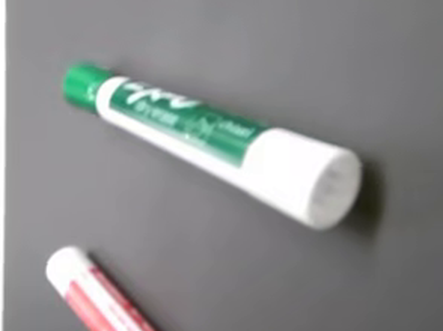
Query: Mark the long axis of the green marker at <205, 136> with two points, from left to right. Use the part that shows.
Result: <66, 75> and <353, 201>
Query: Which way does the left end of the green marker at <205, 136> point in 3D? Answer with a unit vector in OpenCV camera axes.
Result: x=-0.65, y=-0.32, z=0.69
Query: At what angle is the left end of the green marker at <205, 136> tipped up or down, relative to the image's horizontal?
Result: 24 degrees up.
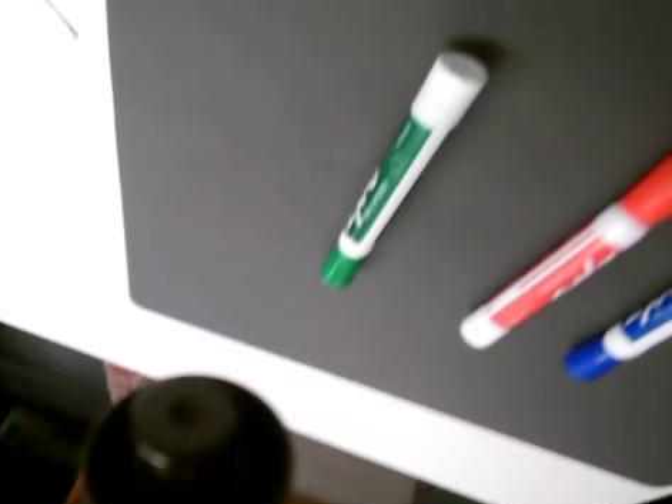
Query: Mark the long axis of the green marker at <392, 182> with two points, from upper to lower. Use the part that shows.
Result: <470, 56> and <328, 285>
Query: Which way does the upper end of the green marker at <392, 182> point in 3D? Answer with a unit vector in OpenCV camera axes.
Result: x=0.34, y=-0.61, z=-0.71
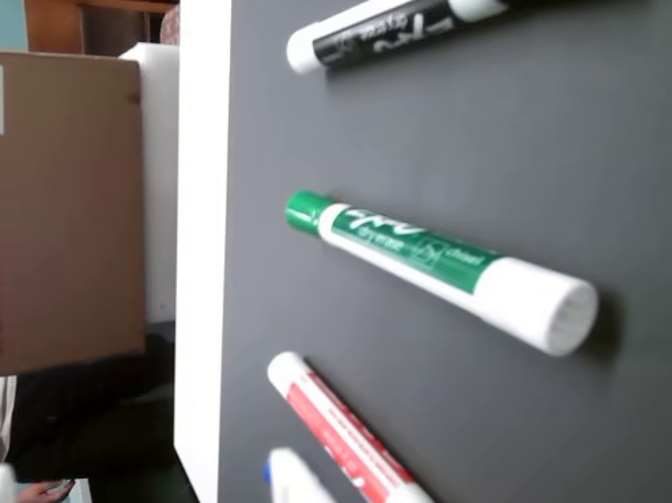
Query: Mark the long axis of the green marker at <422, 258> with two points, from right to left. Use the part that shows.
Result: <589, 330> and <288, 201>
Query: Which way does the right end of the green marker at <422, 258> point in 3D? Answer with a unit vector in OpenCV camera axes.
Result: x=0.55, y=0.30, z=-0.78
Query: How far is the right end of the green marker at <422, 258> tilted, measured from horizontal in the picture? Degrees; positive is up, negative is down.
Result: -23
